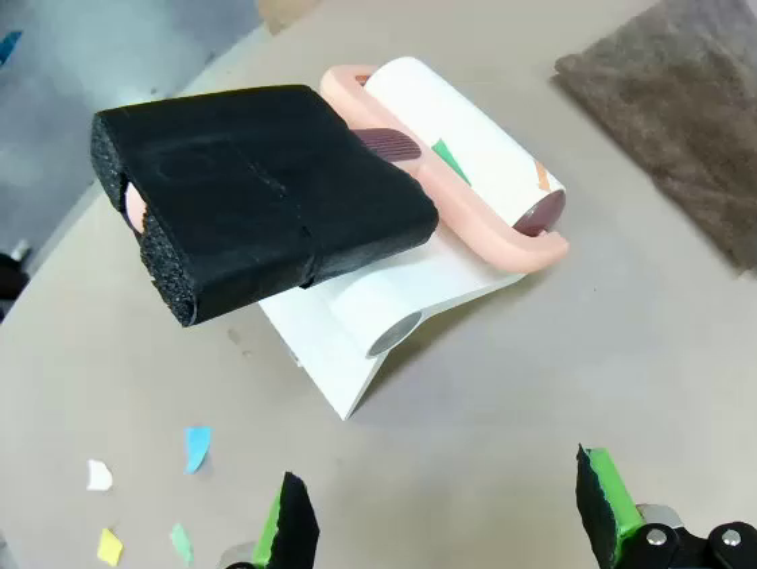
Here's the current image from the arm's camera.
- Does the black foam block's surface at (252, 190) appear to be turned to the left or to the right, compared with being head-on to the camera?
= right
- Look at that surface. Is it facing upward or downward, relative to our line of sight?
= up
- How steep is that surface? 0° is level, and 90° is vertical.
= 44 deg
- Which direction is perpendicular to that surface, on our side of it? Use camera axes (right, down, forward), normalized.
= (0.37, -0.61, -0.70)
